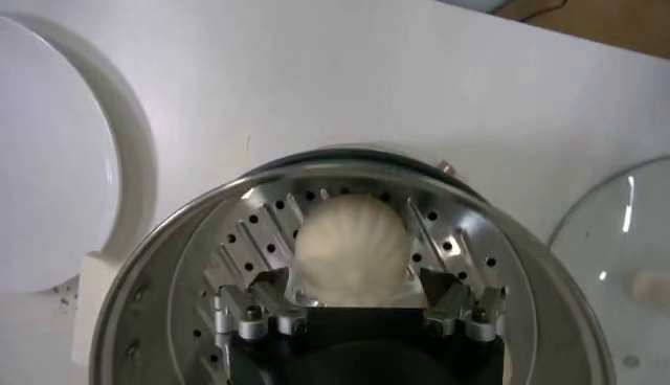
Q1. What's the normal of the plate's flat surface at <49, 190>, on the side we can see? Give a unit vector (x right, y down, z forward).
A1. x=-0.13, y=0.20, z=-0.97

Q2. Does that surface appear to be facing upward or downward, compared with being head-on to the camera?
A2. Downward

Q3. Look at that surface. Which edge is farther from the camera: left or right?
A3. The left edge

